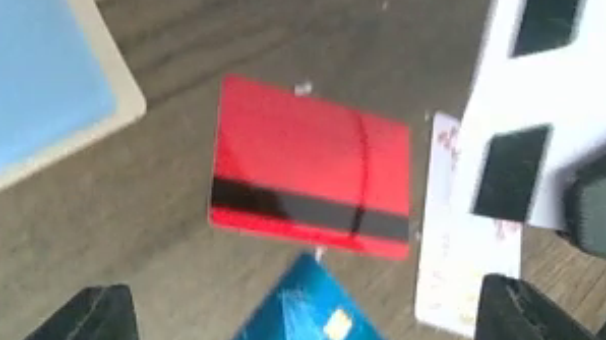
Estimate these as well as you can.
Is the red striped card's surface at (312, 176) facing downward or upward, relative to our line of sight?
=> Up.
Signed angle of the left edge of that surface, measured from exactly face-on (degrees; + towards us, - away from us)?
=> 35
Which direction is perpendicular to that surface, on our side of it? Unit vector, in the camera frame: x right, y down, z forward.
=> x=0.55, y=-0.20, z=-0.81
